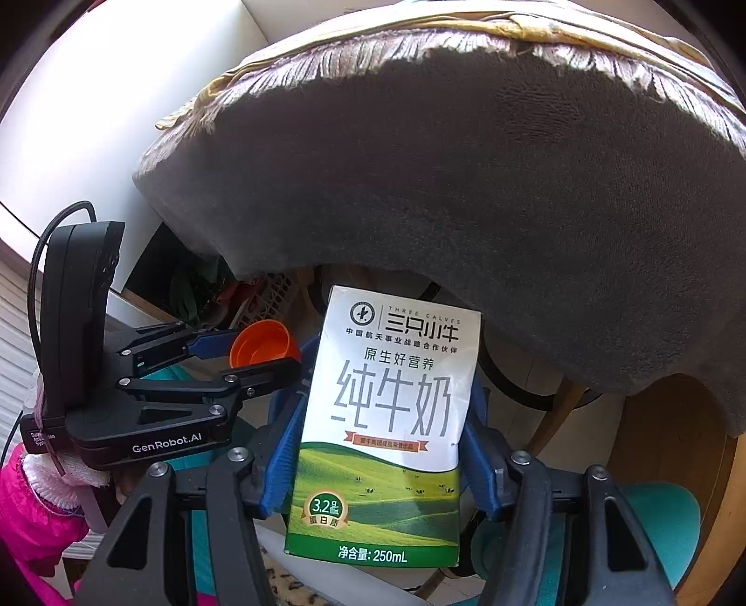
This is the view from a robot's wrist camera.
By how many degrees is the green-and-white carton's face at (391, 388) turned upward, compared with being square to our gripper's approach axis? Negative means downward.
37

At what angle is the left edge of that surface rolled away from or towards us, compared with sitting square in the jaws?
Away by 2°.

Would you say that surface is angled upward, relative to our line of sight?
Yes.

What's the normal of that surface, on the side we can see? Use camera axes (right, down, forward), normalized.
x=-0.04, y=-0.43, z=-0.90

